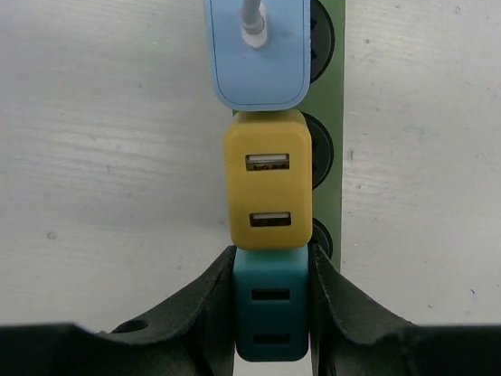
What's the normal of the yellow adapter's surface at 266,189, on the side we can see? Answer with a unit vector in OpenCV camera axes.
[-0.11, 0.31, -0.94]
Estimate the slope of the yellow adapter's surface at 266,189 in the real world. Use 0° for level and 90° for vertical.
10°
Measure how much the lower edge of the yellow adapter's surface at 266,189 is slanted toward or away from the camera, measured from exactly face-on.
19° away
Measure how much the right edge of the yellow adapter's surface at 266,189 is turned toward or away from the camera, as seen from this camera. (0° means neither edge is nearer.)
4° toward
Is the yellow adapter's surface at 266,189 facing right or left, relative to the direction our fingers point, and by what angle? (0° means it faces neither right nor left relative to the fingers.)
0°
